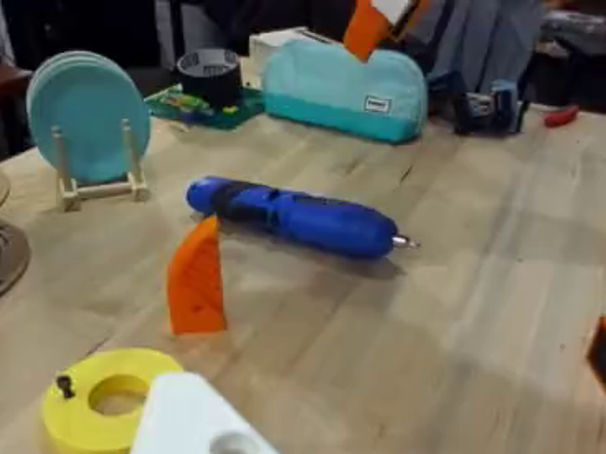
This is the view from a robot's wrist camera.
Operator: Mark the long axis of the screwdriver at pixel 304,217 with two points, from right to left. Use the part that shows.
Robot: 417,248 and 188,187
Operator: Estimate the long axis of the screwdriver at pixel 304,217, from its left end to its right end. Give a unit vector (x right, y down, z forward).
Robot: (0.88, 0.24, -0.41)
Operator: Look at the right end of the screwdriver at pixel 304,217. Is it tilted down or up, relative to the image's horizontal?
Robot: down
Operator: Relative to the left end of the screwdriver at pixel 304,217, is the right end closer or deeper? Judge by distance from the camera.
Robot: closer
